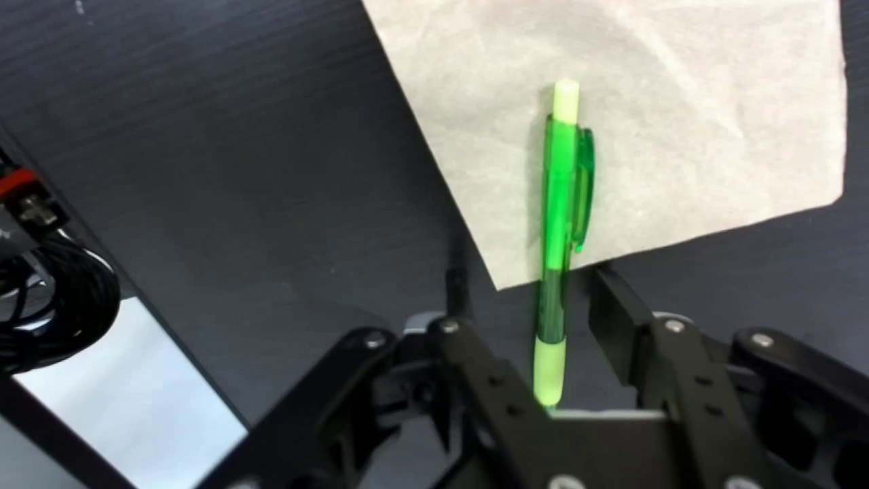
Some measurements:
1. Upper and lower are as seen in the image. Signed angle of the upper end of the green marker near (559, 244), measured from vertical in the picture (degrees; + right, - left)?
6
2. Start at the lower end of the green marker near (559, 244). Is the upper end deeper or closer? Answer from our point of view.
Closer.
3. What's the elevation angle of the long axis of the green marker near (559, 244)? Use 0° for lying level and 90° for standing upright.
1°.
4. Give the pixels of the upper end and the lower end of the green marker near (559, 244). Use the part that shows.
(576, 80) and (542, 405)
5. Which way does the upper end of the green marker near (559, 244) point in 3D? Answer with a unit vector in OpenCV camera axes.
x=-0.05, y=-0.84, z=-0.53
